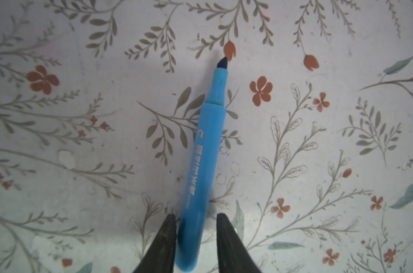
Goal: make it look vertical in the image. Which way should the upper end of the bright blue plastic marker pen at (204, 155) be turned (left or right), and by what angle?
Turn it left by 11°

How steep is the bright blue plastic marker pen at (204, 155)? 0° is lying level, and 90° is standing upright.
6°

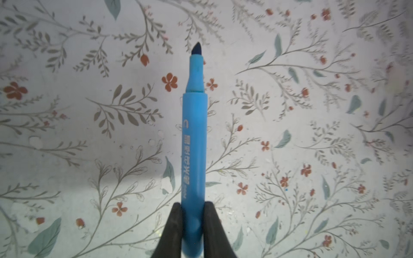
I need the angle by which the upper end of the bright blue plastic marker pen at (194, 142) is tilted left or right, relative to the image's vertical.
Right by 1°

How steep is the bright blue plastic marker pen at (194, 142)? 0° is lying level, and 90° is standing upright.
3°

